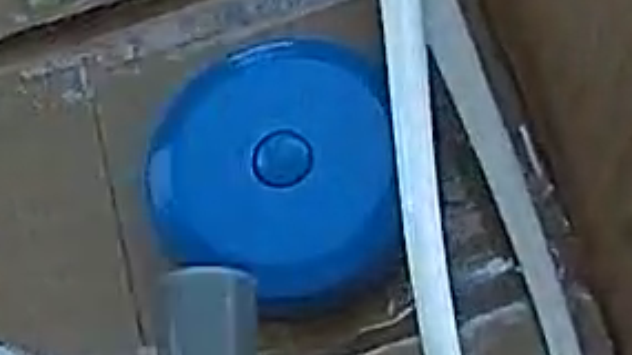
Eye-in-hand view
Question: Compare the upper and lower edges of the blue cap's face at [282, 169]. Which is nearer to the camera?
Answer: the lower edge

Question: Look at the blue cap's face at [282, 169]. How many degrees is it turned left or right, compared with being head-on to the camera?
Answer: left by 13°

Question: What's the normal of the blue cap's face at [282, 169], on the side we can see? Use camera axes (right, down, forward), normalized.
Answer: [-0.18, -0.40, -0.90]

